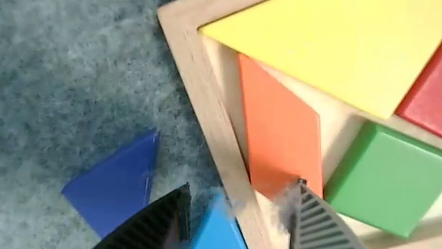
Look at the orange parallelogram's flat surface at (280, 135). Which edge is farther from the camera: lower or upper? lower
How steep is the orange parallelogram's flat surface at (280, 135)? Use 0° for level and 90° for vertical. 1°
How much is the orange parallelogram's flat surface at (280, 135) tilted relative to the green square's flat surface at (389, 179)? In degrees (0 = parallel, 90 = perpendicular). 1°
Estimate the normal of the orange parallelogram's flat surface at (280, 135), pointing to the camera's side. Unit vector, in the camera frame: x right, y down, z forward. [0.00, 0.28, -0.96]
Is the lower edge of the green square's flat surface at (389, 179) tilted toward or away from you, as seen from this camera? away
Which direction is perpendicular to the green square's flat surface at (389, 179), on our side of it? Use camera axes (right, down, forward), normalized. [-0.01, 0.30, -0.95]
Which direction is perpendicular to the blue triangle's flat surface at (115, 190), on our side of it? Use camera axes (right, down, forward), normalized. [-0.01, 0.30, -0.95]
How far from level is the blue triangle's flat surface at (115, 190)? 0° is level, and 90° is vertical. 0°
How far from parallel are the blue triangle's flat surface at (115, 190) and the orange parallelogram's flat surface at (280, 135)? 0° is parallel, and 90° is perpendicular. 1°
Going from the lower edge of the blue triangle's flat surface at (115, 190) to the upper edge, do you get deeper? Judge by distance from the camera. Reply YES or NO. NO
